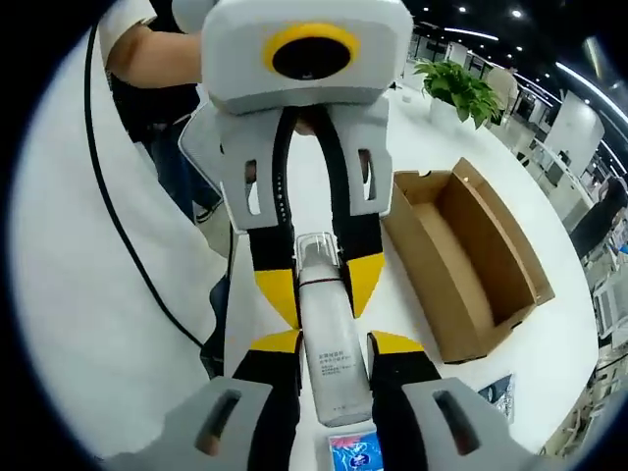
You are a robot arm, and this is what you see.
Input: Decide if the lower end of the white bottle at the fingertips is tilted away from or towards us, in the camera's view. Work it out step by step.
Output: Ends: lower (x=347, y=424); upper (x=312, y=233)
Axis, upper to lower (right, down, forward): x=0.11, y=0.70, z=-0.71
Result: towards
